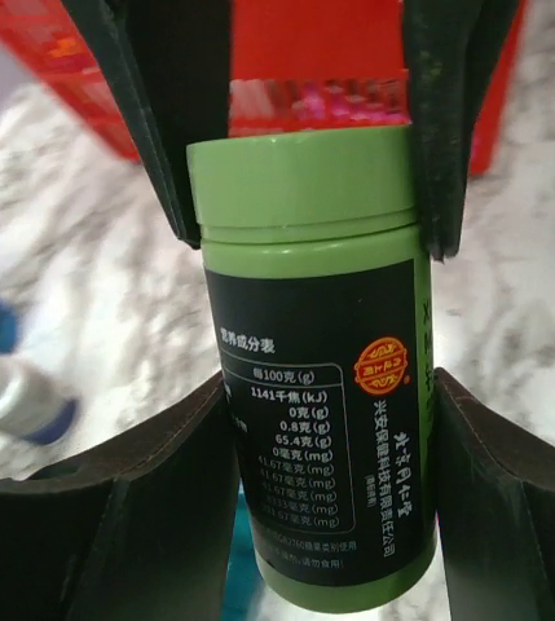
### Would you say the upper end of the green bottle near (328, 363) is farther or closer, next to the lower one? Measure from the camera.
Closer.

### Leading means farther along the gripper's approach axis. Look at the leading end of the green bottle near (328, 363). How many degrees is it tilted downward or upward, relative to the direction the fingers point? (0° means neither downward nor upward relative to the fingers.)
58° up.

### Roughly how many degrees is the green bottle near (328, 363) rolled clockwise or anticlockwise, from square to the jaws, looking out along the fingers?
2° anticlockwise.

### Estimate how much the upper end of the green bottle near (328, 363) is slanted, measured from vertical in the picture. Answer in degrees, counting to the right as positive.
-4

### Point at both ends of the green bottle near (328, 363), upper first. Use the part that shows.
(313, 131) and (344, 612)

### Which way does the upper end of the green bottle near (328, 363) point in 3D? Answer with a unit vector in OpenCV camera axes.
x=-0.09, y=-0.95, z=-0.29

